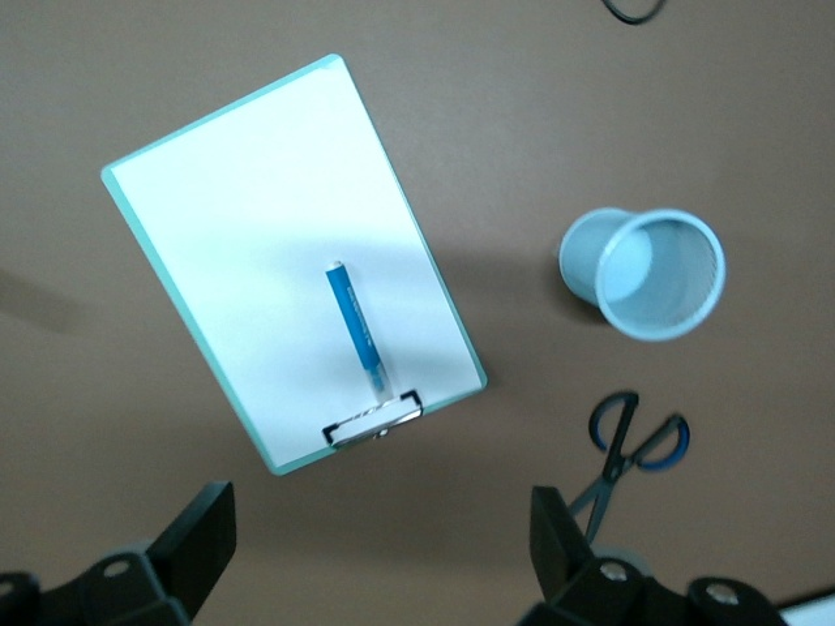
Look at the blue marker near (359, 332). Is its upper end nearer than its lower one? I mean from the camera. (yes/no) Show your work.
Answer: Ends: upper (332, 264); lower (387, 400)
Axis, lower to upper (right, down, forward): x=-0.32, y=-0.90, z=-0.29
Result: yes
